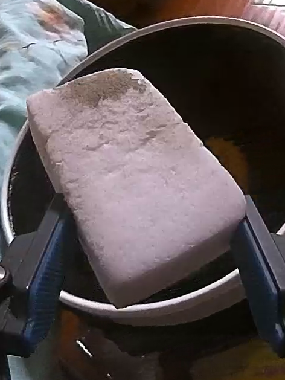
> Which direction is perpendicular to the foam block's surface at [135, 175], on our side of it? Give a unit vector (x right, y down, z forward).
[0.02, -0.53, -0.85]
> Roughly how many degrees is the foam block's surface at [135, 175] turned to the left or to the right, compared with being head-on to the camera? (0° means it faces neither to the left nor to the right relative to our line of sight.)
To the right by 1 degree
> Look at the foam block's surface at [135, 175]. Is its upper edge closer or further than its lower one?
Further
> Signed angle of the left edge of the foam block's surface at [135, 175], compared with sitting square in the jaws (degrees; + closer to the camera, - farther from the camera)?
2
